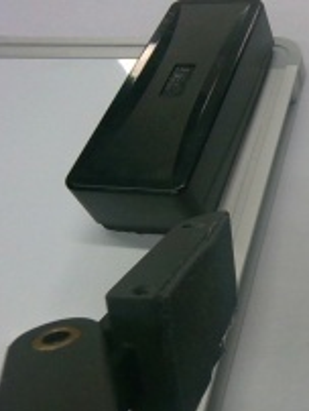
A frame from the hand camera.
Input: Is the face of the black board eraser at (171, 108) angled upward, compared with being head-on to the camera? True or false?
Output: True.
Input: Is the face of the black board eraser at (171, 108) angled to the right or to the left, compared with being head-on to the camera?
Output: To the left.
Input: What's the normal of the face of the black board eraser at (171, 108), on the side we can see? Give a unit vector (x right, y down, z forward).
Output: [-0.38, -0.60, -0.71]
